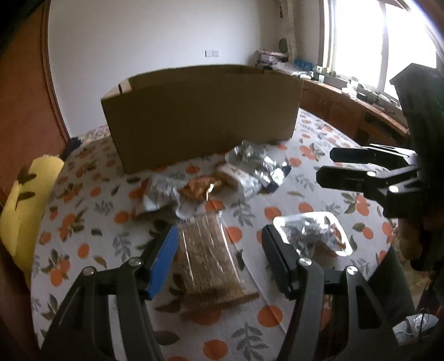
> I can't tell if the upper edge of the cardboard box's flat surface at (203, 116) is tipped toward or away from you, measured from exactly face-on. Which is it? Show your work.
Normal (right, down, forward): x=0.37, y=0.67, z=-0.65
Result: toward me
